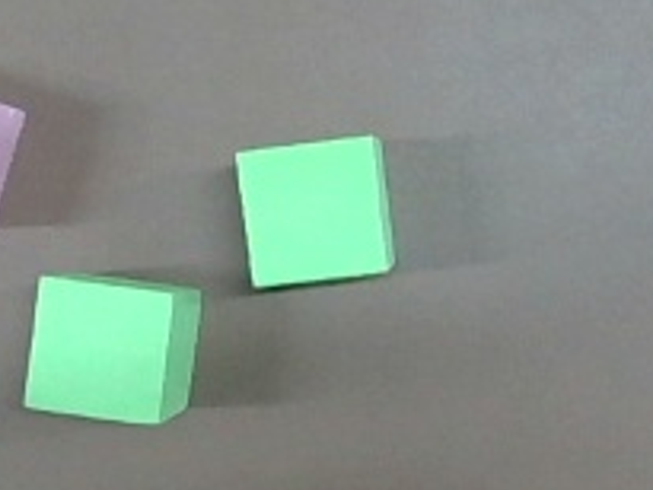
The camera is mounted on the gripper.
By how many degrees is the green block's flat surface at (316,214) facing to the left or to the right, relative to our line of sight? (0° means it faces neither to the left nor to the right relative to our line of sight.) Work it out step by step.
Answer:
Normal (right, down, forward): x=-0.13, y=0.07, z=-0.99
Result: Left by 8 deg
